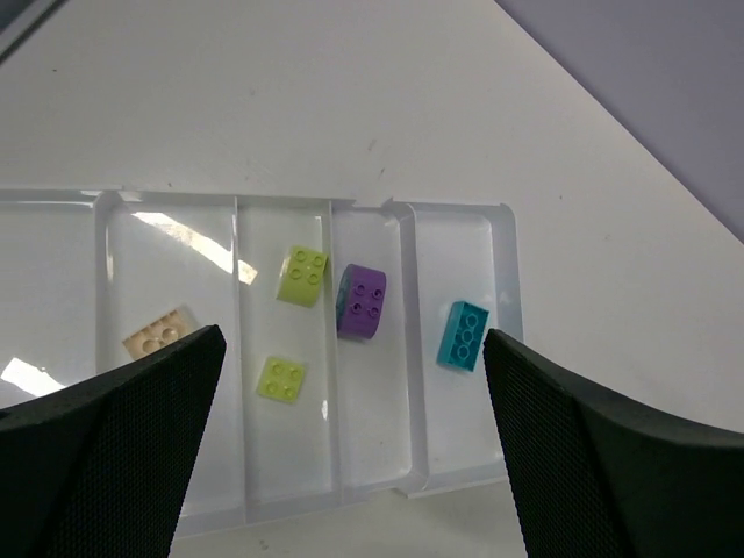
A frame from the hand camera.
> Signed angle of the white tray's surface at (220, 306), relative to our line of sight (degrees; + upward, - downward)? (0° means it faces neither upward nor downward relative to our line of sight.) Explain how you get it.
Normal (right, down, forward): [0.34, -0.10, -0.94]
Result: 2
